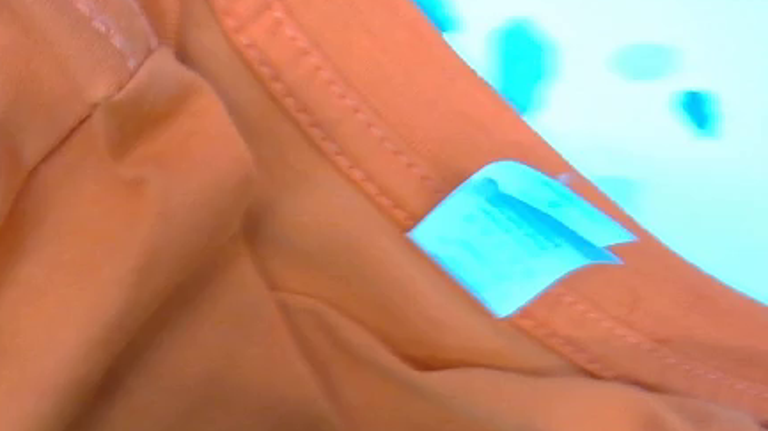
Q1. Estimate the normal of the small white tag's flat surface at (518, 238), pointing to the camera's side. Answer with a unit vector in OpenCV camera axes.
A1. x=0.29, y=-0.04, z=-0.95

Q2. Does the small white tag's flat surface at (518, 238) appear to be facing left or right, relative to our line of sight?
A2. Right

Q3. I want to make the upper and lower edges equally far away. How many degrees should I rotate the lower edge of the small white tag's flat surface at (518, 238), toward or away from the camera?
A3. 0°

